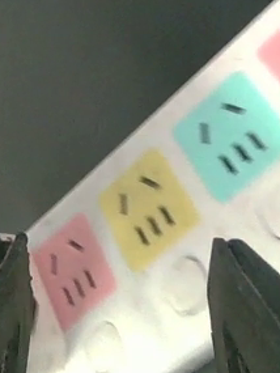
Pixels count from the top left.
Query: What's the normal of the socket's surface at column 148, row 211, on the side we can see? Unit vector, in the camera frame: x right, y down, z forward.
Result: x=-0.61, y=-0.14, z=-0.78
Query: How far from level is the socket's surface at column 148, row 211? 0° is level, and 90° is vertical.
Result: 1°
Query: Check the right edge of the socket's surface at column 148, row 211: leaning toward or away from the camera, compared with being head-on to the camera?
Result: toward the camera
